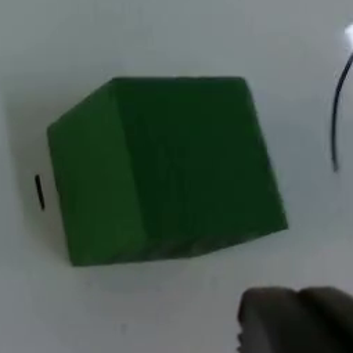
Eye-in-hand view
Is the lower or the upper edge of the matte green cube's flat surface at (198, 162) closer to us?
Lower.
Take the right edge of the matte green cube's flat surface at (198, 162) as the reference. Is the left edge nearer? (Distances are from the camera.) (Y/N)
Y
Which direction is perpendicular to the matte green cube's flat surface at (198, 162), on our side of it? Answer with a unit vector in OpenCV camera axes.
(0.50, -0.28, -0.82)
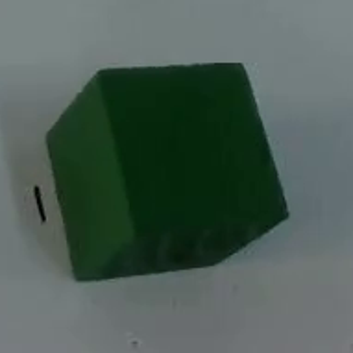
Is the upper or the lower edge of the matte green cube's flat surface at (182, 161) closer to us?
Lower.
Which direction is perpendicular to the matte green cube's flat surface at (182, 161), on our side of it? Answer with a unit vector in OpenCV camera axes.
(0.37, -0.39, -0.85)
